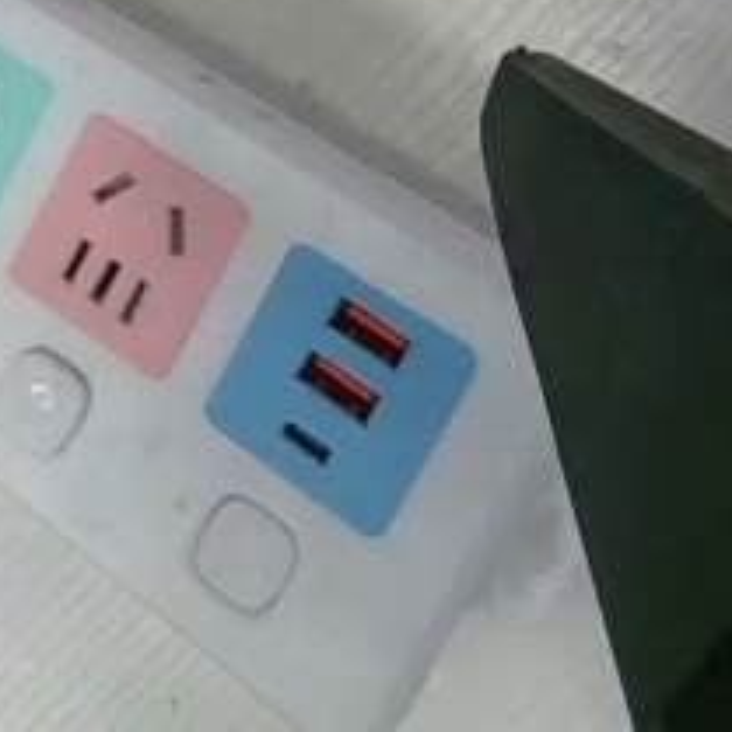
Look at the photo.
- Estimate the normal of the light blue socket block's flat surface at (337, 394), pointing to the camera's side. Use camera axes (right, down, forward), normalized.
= [-0.26, 0.13, -0.96]
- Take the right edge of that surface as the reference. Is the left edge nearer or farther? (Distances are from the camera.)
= farther
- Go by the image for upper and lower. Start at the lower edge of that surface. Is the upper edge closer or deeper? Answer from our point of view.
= closer
